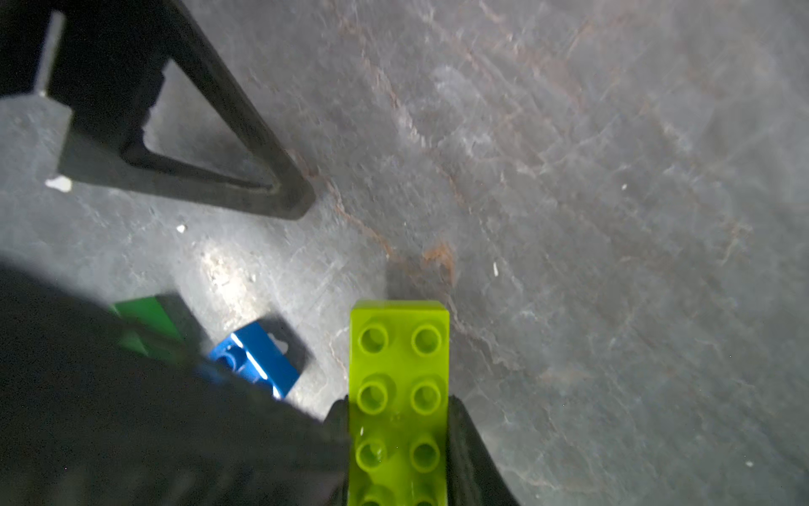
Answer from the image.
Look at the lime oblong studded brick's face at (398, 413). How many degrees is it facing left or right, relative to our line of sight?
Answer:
Right by 1 deg
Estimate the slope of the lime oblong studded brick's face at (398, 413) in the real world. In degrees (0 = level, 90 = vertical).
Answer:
3 deg
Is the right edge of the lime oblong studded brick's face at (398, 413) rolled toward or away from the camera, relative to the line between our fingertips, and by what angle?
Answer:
Away by 1 deg
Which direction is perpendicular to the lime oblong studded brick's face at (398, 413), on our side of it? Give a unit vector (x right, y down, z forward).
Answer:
(0.03, -0.05, -1.00)
